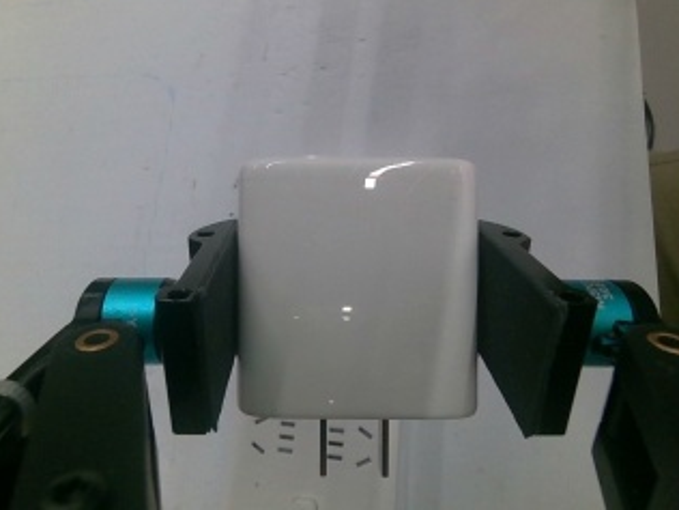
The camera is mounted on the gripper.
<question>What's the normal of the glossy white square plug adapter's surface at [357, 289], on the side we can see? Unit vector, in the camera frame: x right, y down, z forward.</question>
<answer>[0.01, -0.03, -1.00]</answer>
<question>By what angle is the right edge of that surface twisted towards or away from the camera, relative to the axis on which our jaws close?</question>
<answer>3° towards</answer>
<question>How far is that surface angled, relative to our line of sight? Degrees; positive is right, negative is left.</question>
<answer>3</answer>
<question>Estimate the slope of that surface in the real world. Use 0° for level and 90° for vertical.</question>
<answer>15°</answer>
